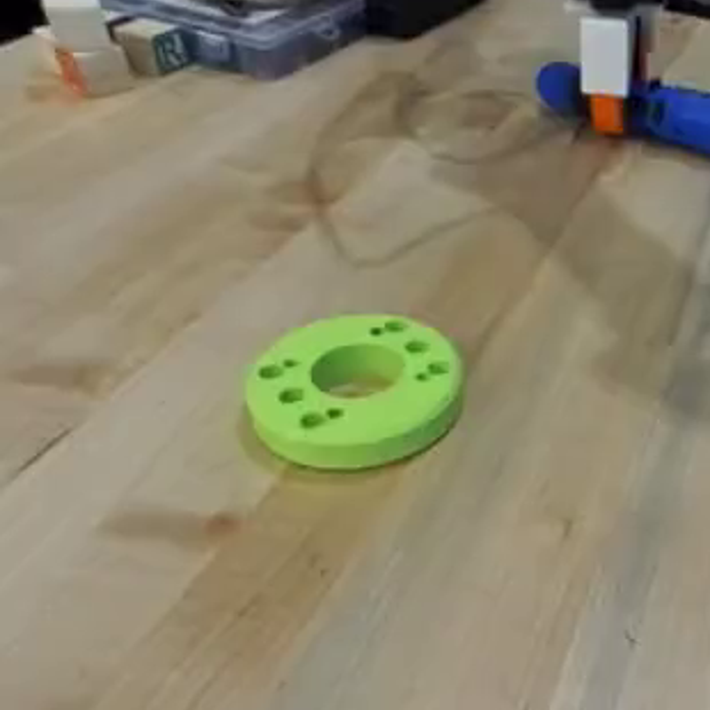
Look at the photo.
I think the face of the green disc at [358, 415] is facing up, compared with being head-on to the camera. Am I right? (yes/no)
Yes
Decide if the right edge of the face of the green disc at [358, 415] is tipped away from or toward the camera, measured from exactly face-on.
Toward
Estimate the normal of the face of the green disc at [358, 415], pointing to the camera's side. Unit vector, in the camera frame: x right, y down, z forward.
[-0.10, -0.77, -0.63]
